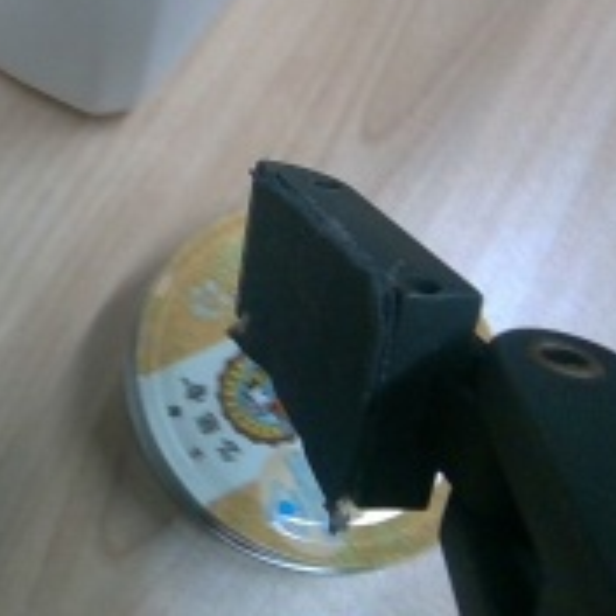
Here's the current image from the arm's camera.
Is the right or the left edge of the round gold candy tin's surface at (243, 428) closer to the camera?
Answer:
left
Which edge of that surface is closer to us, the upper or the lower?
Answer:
lower
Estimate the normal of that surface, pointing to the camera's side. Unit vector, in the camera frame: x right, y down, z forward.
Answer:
(0.29, -0.28, -0.91)
